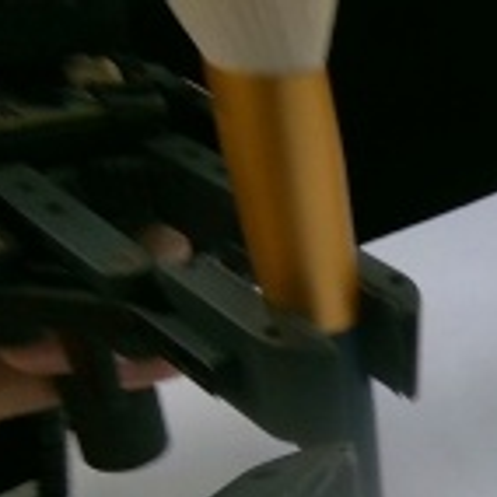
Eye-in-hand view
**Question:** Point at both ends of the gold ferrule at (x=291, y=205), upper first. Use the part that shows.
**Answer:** (x=261, y=63) and (x=318, y=334)

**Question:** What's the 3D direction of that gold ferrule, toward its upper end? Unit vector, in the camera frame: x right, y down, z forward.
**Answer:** (-0.17, -0.89, -0.43)

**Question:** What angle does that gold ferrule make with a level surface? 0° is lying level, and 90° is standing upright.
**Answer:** 75 deg

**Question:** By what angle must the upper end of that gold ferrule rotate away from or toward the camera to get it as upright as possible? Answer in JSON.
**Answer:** {"turn": "away", "degrees": 5}

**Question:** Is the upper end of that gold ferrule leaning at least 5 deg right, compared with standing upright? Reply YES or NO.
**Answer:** YES

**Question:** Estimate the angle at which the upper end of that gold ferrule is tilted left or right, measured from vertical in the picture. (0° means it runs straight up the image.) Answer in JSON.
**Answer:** {"direction": "left", "degrees": 12}

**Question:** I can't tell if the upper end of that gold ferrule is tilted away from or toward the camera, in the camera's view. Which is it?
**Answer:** Toward

